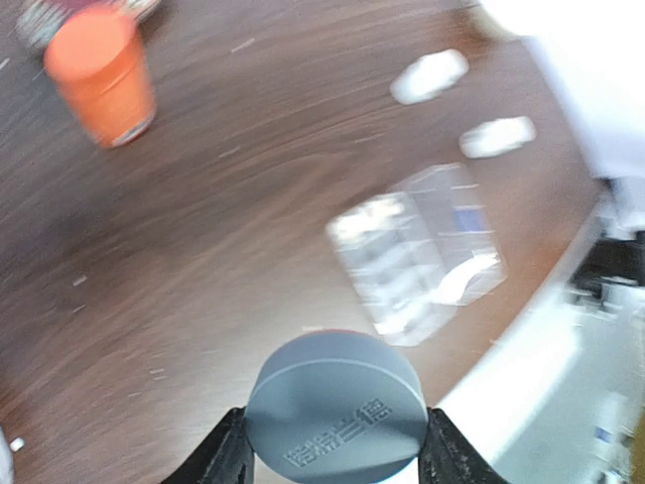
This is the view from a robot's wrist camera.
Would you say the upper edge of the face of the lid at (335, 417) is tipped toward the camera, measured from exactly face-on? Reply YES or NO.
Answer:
YES
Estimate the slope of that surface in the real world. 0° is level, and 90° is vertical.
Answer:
27°
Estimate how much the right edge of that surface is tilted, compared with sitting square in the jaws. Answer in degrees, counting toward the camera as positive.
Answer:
1
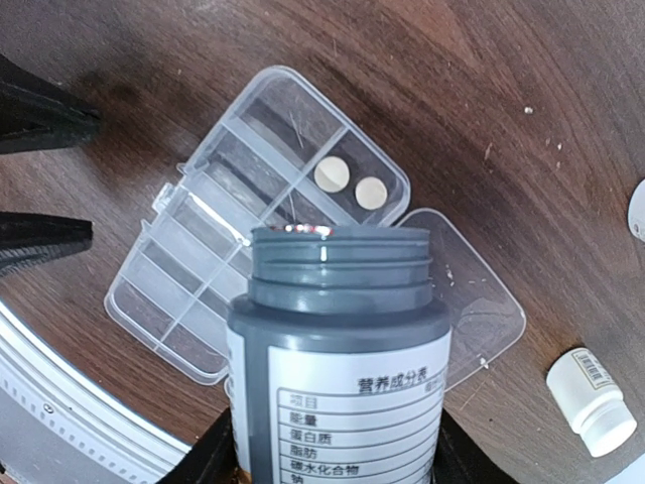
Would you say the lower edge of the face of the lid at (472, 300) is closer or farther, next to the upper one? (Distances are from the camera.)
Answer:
farther
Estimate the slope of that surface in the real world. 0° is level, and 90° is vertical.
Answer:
0°
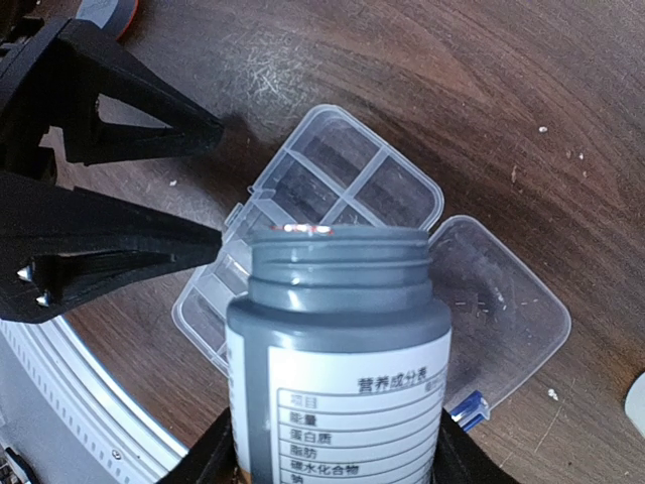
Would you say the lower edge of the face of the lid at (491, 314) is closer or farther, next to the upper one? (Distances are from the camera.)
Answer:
farther
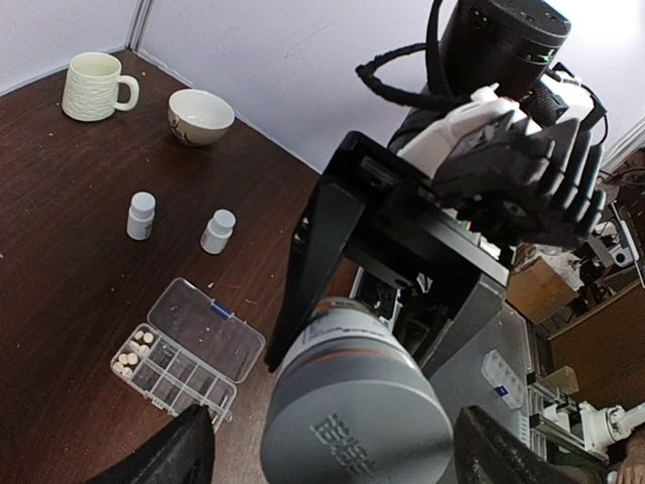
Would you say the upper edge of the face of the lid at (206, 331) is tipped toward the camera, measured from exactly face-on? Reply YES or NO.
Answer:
NO
